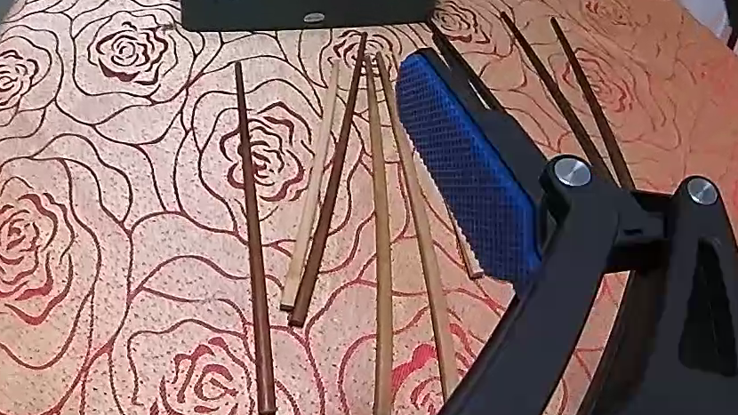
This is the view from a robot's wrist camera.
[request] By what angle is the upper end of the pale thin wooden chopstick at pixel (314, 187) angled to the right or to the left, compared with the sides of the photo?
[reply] right by 12°
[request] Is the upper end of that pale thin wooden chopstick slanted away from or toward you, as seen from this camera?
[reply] away
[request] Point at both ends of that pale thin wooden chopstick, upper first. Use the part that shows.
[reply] (336, 60) and (284, 311)
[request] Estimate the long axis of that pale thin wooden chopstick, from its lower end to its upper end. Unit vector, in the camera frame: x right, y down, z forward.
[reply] [0.06, -0.79, 0.61]
